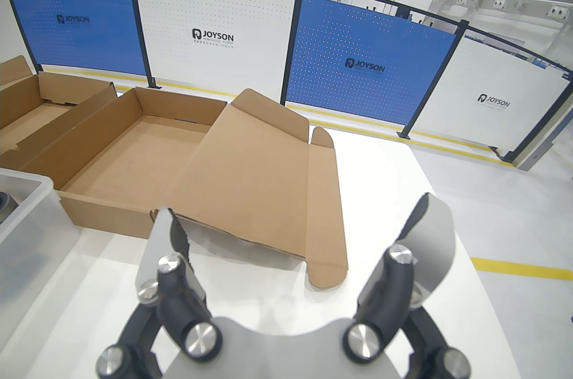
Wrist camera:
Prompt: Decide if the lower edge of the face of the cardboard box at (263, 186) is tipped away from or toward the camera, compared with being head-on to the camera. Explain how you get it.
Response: Normal (right, down, forward): (0.43, -0.62, -0.65)
Result: toward

